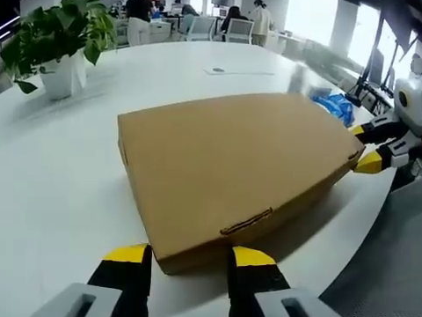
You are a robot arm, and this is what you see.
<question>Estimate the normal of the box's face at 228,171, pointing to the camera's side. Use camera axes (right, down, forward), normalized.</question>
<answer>[0.13, -0.70, -0.71]</answer>
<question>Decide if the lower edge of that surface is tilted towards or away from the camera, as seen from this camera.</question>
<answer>Towards</answer>
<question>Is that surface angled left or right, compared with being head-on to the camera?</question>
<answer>Right</answer>
